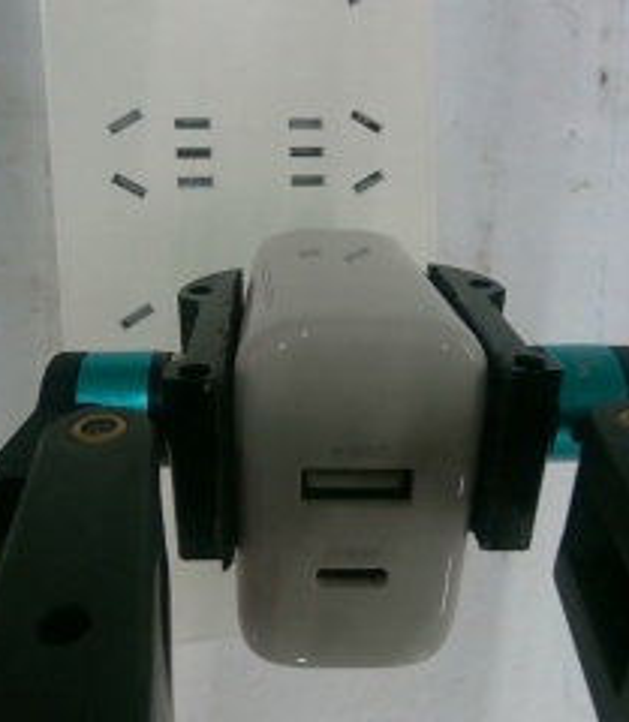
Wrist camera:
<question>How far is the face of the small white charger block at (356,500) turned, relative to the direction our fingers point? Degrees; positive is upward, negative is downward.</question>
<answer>-1</answer>
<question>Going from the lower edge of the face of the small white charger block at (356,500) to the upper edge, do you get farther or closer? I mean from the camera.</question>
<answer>Closer.</answer>
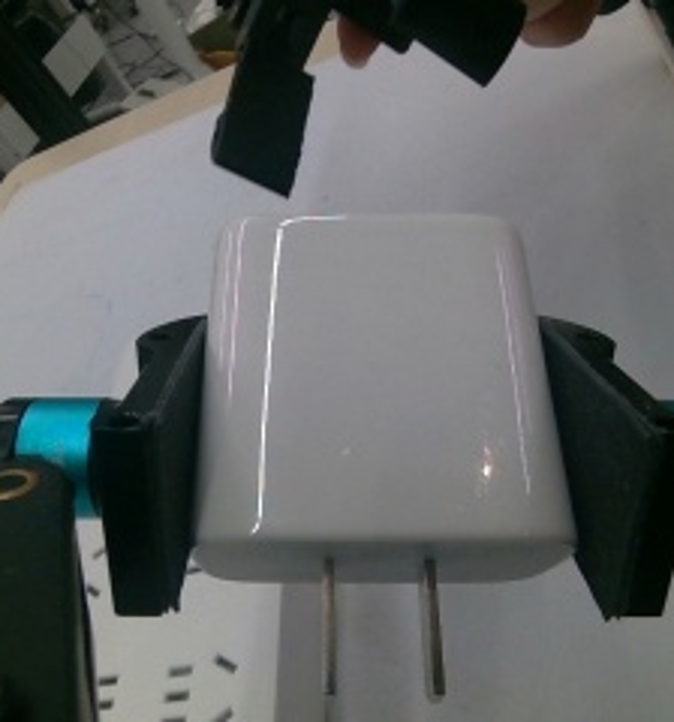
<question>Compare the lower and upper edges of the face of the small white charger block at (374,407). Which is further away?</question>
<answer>Upper.</answer>
